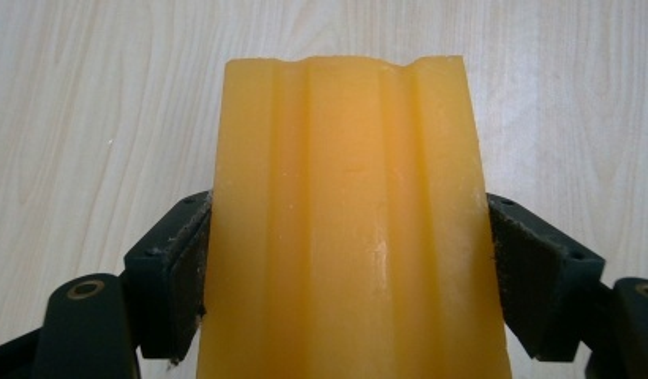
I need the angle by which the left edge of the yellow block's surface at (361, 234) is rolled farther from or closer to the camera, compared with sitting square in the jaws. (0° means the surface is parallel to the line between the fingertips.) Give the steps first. Normal (right, down, forward): x=0.02, y=-0.22, z=-0.98
Line between the fingertips: x=1.00, y=0.00, z=0.03
Result: 1° farther
